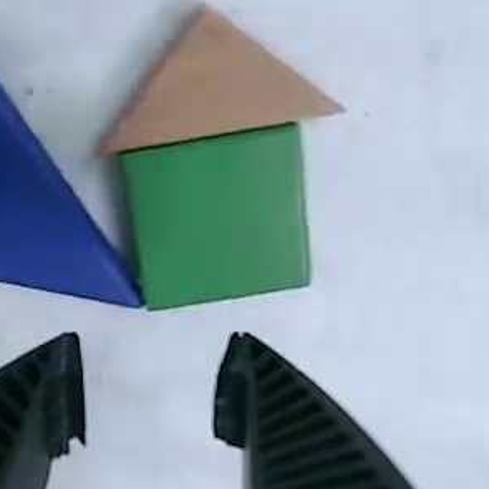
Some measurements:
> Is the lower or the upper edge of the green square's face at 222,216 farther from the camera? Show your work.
Normal (right, down, forward): (0.13, 0.36, -0.92)
Result: The lower edge
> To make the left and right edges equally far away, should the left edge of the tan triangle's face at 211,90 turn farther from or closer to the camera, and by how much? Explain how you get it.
Normal (right, down, forward): (0.11, 0.35, -0.93)
Result: Turn it farther from the camera by 4°
